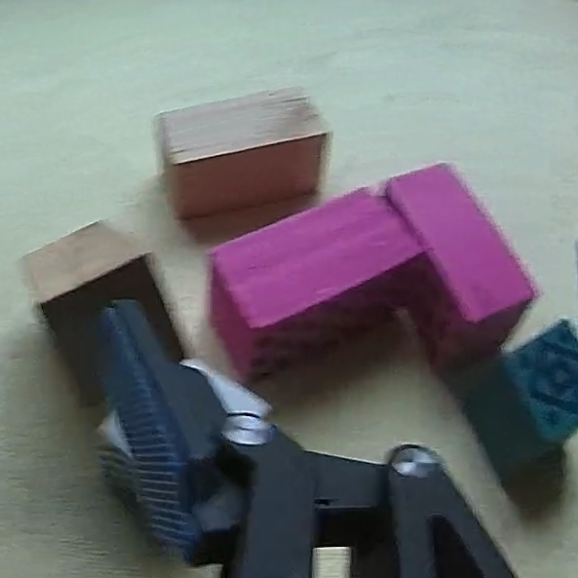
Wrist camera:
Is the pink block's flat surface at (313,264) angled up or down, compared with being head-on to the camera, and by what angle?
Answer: 35° up
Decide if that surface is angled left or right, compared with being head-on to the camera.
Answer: Right
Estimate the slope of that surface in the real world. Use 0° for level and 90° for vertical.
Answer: 7°
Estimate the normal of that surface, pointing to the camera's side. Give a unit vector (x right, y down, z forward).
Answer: (0.15, -0.53, -0.84)
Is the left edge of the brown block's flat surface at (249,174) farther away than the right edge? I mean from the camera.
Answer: Nope
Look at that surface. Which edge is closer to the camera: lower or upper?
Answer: The upper edge
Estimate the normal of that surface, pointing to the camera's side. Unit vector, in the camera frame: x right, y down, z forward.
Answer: (0.36, 0.67, -0.65)
